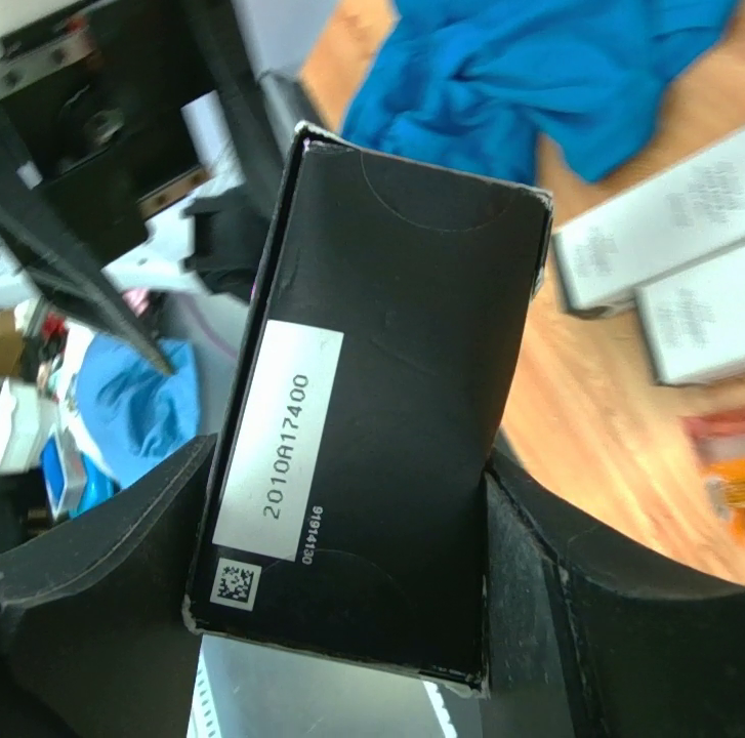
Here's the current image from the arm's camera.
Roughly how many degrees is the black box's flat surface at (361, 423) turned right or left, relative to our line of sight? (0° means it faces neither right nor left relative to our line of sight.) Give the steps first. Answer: Normal (right, down, forward): x=0.08, y=-0.27, z=-0.96
Result: 4° right
